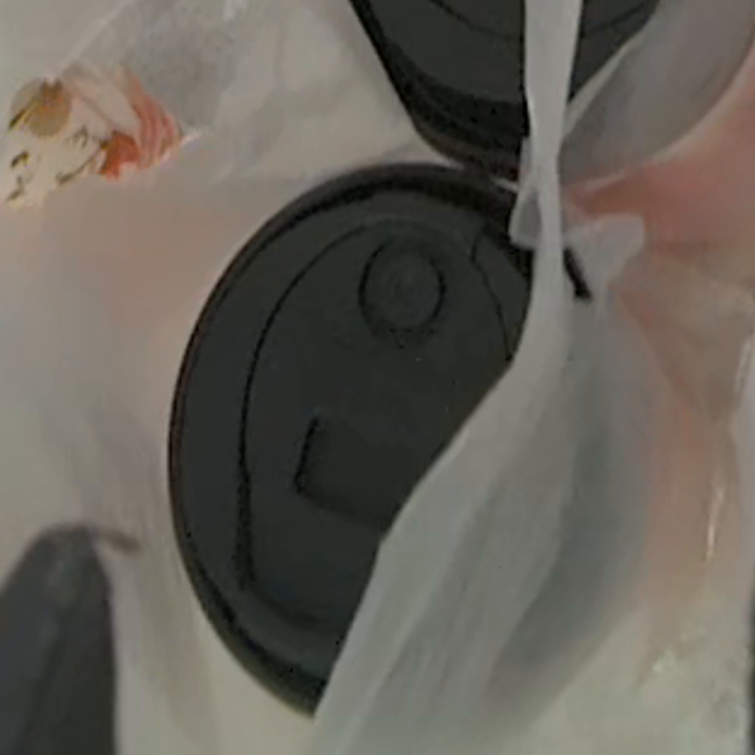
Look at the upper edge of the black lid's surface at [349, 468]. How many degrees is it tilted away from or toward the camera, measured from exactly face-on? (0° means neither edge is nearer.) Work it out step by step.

Normal (right, down, forward): [-0.36, -0.04, -0.93]
Result: 0°

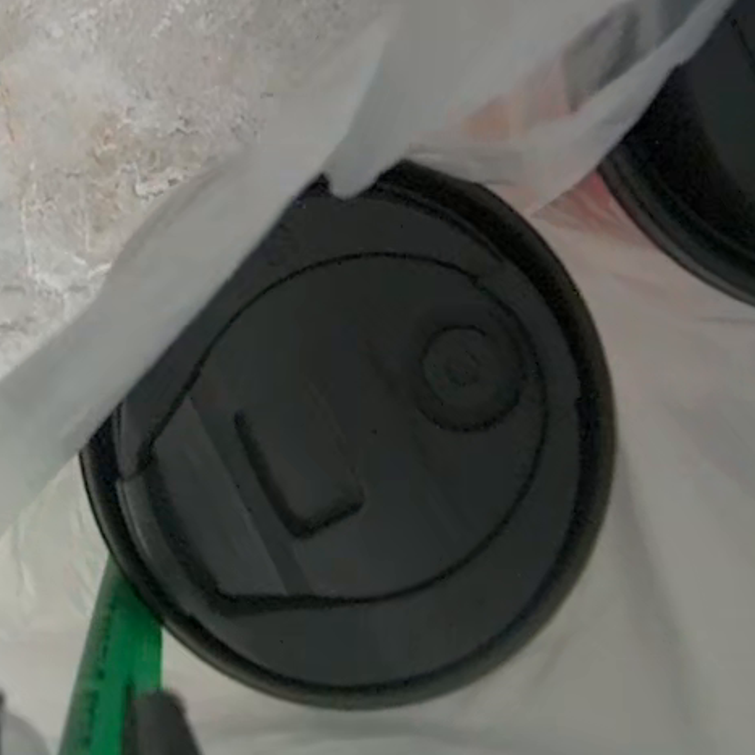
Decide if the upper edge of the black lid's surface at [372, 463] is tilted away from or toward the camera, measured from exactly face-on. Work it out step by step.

Normal (right, down, forward): [0.17, 0.14, -0.98]
Result: toward the camera

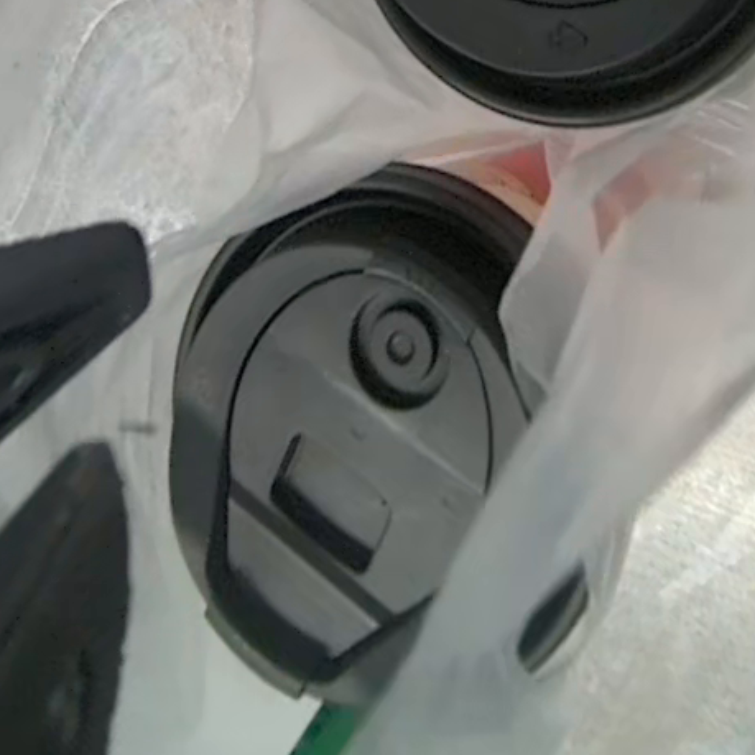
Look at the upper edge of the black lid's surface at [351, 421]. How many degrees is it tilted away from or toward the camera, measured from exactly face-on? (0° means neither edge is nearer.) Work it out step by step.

Normal (right, down, forward): [-0.40, 0.28, -0.87]
Result: 20° toward the camera

